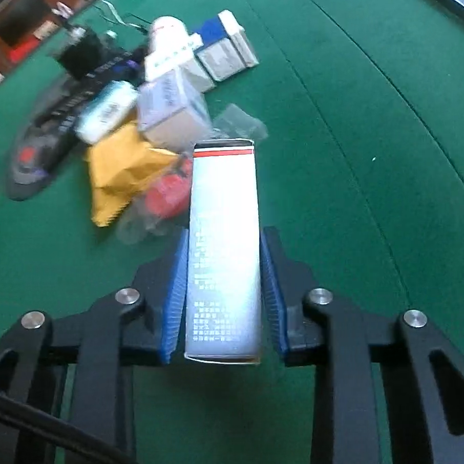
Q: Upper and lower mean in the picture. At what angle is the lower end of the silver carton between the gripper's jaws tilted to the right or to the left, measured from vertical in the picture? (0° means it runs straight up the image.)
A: left by 1 degree
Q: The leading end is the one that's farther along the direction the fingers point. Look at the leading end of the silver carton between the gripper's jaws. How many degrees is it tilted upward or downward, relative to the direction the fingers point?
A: up by 45 degrees
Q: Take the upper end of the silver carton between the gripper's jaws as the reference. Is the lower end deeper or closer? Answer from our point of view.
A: closer
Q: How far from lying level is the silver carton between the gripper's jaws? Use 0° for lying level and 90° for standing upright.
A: 3 degrees
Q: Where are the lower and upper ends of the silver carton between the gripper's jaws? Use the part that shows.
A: (221, 364) and (224, 138)
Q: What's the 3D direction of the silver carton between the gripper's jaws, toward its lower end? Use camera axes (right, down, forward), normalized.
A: x=0.00, y=0.95, z=-0.30
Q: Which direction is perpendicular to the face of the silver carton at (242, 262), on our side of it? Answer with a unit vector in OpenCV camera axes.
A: x=-0.18, y=-0.29, z=-0.94
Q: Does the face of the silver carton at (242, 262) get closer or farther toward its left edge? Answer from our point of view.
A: farther
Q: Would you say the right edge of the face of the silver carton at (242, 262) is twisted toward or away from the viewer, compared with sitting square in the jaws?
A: toward
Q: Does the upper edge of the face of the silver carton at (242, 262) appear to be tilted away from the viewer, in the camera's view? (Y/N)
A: Y
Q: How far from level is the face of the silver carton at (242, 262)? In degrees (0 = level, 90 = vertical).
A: 14 degrees
